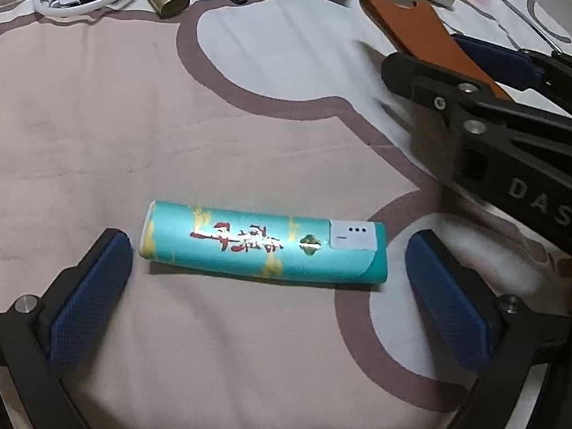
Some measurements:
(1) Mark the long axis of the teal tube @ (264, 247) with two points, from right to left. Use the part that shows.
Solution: (388, 258) and (142, 225)
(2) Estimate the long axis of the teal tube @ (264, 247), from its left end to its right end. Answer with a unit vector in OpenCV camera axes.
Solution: [0.99, 0.13, 0.10]
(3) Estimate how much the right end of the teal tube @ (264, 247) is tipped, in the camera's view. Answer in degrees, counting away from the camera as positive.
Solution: 4
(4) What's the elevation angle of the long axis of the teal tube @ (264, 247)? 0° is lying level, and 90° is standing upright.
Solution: 1 degree
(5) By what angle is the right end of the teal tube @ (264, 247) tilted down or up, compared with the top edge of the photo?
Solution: 8 degrees down
